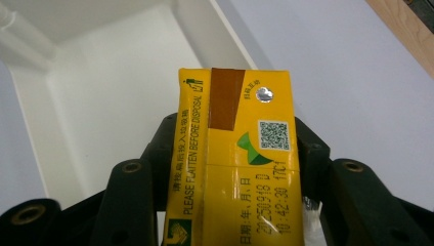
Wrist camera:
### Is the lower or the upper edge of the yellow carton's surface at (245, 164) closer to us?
lower

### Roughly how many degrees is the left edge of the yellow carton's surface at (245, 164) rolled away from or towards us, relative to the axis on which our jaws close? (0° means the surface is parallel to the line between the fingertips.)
0°

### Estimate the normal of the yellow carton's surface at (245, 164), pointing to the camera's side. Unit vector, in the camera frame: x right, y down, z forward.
[0.01, -0.36, -0.93]

